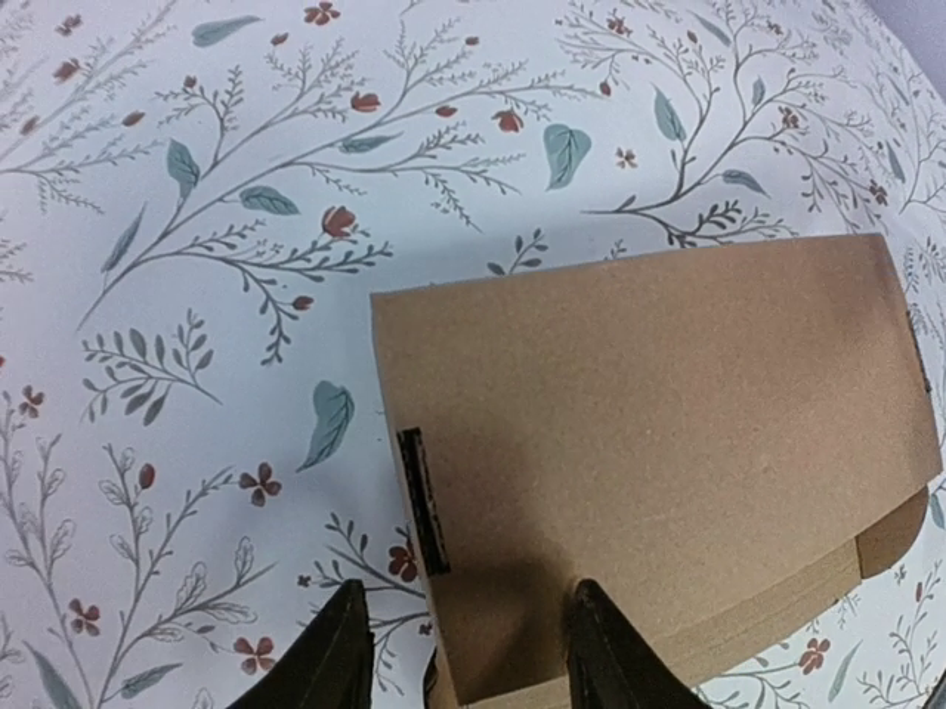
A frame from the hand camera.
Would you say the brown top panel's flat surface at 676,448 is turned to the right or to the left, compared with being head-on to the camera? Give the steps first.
Normal (right, down, forward): [0.11, -0.28, -0.95]
Result: to the right
